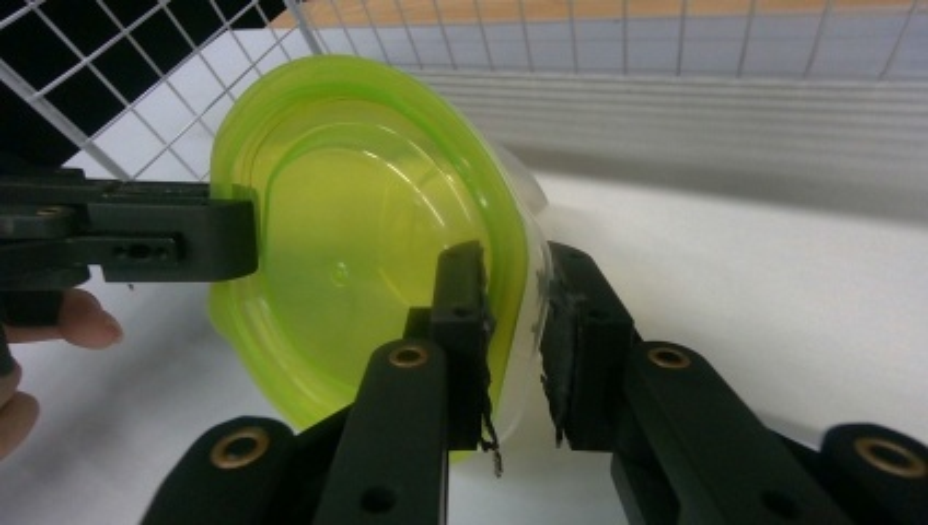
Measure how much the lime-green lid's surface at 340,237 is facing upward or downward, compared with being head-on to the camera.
downward by 7 degrees
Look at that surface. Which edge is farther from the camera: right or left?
the left edge
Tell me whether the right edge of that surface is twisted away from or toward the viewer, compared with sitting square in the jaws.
toward the viewer
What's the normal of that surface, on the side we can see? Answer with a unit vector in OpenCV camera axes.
x=-0.27, y=0.15, z=-0.95
